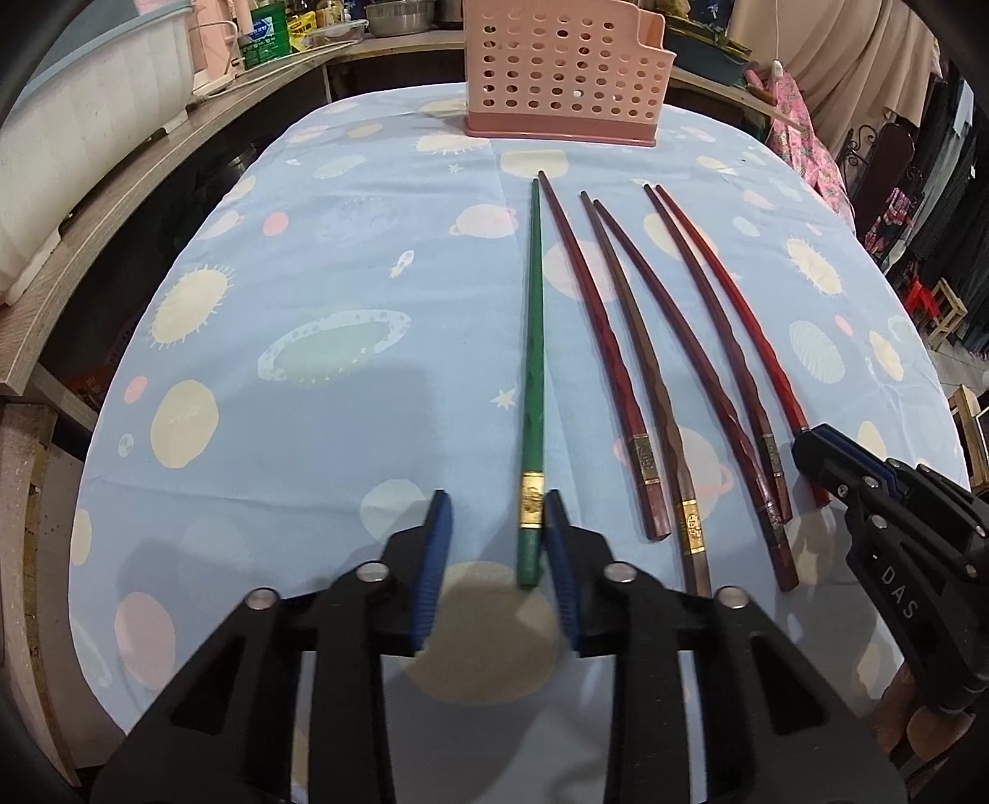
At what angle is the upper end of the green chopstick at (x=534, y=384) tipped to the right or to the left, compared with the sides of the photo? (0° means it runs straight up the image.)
To the right by 1 degree
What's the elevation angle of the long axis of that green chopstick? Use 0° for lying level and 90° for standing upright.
1 degree
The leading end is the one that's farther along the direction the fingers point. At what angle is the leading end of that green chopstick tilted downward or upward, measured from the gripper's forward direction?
Upward by 46 degrees
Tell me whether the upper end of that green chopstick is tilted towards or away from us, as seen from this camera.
Away from us
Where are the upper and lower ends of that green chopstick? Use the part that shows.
(x=534, y=179) and (x=526, y=588)
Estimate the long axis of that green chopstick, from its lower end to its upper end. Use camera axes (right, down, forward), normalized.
x=0.07, y=-0.87, z=0.48
